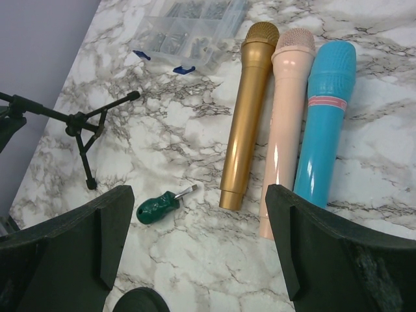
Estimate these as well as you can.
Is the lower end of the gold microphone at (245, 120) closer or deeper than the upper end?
Closer
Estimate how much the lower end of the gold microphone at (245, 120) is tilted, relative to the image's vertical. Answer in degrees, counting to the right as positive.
-10
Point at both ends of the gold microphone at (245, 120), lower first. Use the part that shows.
(229, 209) and (263, 21)
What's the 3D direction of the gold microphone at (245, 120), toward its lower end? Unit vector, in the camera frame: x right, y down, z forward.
(-0.19, 0.98, -0.11)
